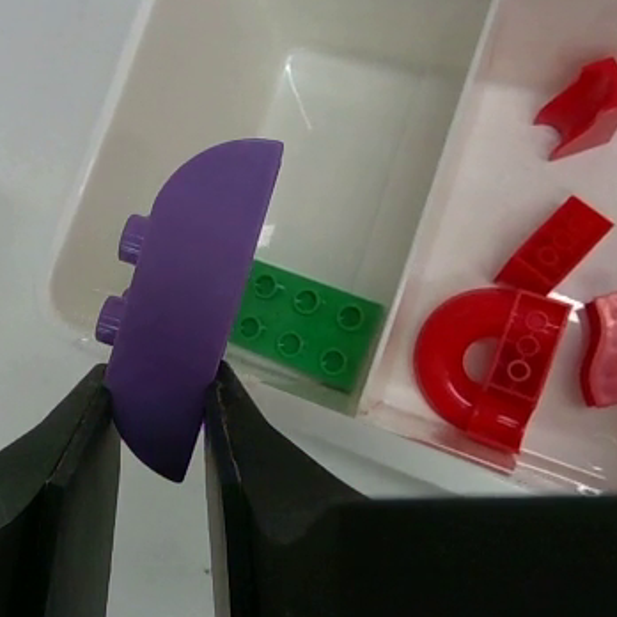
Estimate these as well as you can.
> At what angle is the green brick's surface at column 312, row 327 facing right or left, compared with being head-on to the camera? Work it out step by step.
Normal (right, down, forward): x=-0.18, y=-0.10, z=-0.98
Result: 10 degrees left
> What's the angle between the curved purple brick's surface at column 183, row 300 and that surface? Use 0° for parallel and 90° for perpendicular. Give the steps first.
Normal (right, down, forward): x=0.09, y=0.15, z=-0.98
Other normal: x=-0.18, y=-0.10, z=-0.98
Result: 21 degrees
